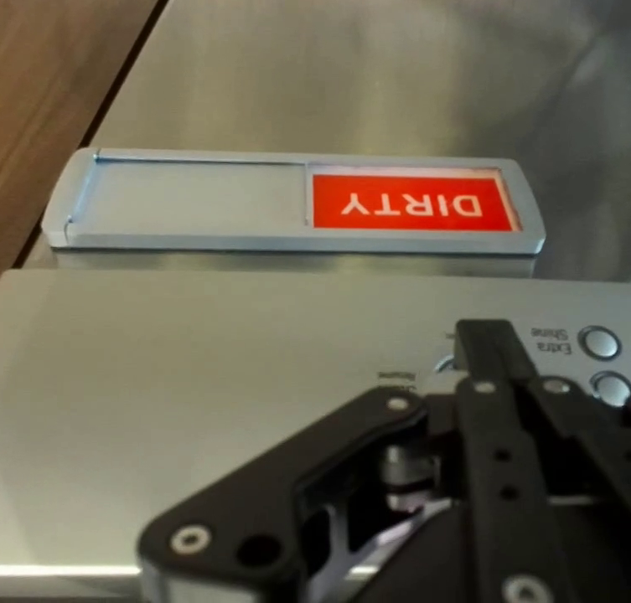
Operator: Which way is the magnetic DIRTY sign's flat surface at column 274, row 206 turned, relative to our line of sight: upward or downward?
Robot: Up.
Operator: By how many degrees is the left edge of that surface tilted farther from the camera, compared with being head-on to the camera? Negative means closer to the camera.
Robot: 0
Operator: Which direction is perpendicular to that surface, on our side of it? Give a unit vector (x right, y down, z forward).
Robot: x=0.03, y=-0.69, z=-0.72
